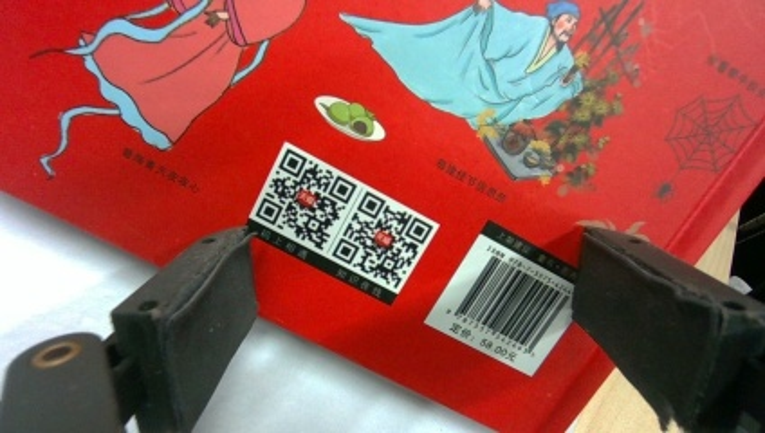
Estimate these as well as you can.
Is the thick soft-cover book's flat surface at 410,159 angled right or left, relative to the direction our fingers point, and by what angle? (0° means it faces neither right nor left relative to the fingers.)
0°.
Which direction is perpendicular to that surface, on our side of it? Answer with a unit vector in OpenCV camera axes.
x=0.01, y=0.17, z=-0.98
